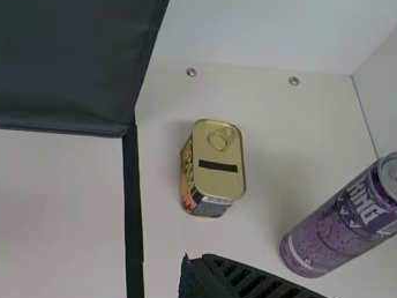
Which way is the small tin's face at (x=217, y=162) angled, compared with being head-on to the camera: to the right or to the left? Right.
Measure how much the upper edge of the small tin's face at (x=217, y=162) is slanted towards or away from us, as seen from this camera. 36 degrees away.
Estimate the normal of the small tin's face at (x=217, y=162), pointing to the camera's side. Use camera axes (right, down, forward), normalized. (0.28, -0.59, -0.76)
